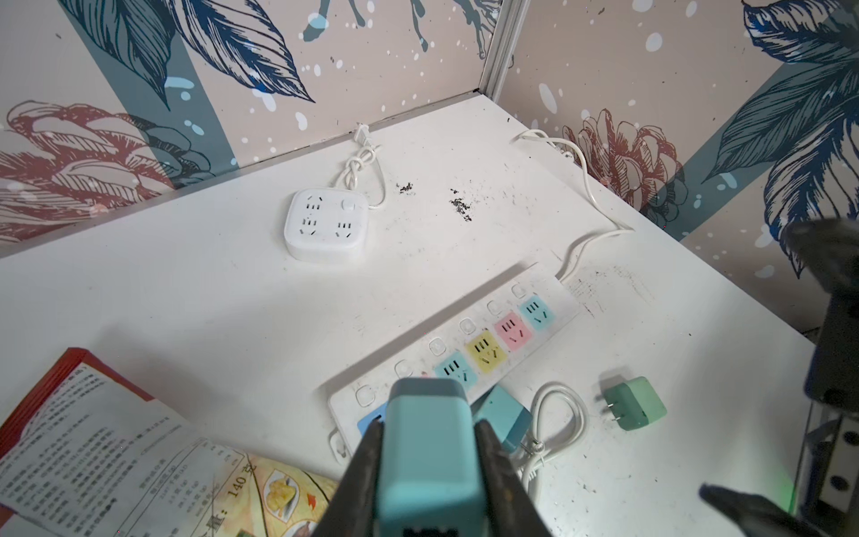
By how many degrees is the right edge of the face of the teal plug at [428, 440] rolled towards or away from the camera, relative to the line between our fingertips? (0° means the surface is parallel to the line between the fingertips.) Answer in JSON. {"direction": "away", "degrees": 2}
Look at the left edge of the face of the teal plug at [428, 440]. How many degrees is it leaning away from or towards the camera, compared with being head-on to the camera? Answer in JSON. {"direction": "towards", "degrees": 3}
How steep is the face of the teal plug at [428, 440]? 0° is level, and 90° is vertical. 41°
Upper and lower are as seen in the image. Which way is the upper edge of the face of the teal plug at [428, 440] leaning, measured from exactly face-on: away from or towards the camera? away
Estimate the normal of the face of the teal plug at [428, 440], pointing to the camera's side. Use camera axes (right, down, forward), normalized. [0.03, -0.97, -0.26]
